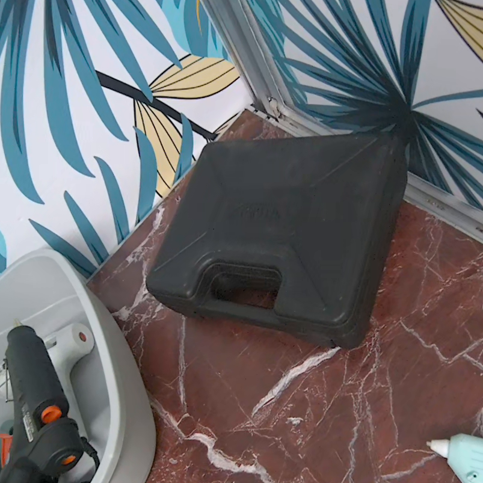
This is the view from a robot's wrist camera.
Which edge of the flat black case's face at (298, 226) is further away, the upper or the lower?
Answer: Upper
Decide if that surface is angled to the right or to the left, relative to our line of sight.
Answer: Left
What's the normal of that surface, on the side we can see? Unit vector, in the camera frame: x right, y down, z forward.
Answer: (-0.46, -0.53, -0.71)
